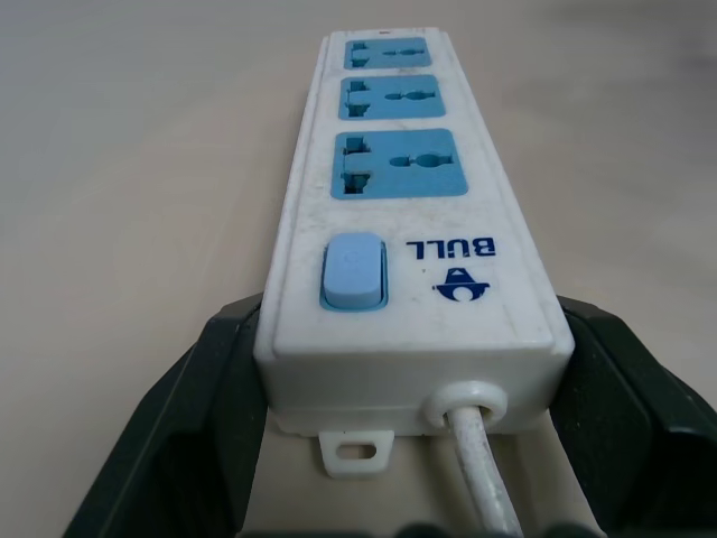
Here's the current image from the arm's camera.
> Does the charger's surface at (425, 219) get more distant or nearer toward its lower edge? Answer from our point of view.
Nearer
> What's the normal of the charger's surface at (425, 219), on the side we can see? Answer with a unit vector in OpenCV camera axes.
(-0.05, -0.70, -0.71)
